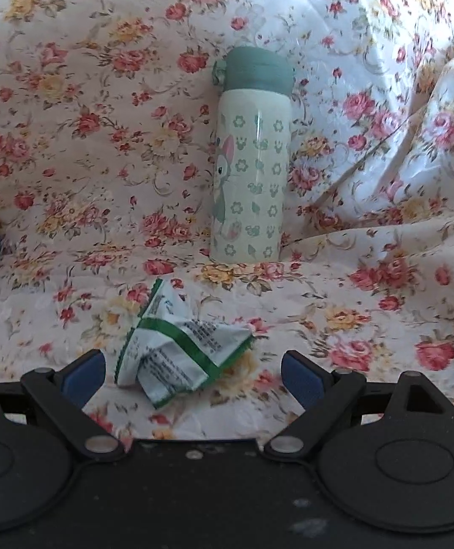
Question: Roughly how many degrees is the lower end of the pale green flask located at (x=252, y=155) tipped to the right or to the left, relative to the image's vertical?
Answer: 2° to the left

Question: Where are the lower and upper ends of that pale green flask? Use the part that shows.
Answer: (x=245, y=266) and (x=255, y=46)

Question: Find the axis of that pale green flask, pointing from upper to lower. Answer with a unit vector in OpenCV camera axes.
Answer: [-0.06, 0.93, 0.35]

